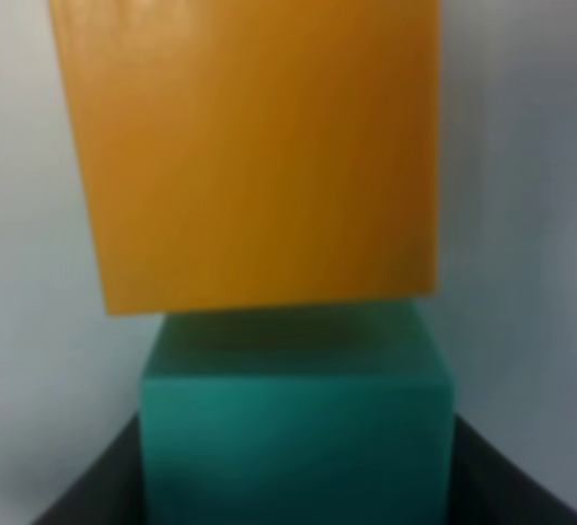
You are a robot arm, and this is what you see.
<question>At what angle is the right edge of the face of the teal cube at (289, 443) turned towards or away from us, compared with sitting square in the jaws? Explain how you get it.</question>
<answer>Normal (right, down, forward): (0.02, 0.28, -0.96)
Line between the fingertips: (1.00, 0.01, 0.08)
Result: Towards by 3°.</answer>
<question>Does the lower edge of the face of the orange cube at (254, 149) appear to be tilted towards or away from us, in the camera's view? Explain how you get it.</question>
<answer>Normal (right, down, forward): (0.07, 0.31, -0.95)
Result: Away.</answer>
